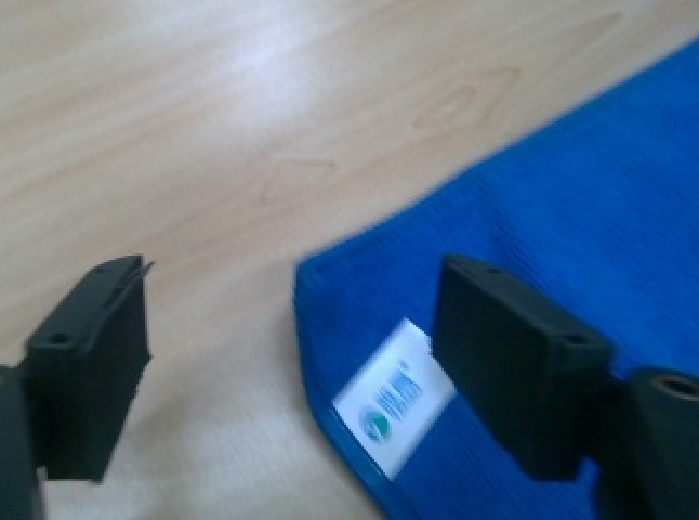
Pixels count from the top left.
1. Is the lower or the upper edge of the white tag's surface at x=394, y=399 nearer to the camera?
Lower
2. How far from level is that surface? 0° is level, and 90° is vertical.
1 deg
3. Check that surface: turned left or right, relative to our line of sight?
Right
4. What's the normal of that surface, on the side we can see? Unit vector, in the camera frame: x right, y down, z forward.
(0.17, -0.52, -0.84)
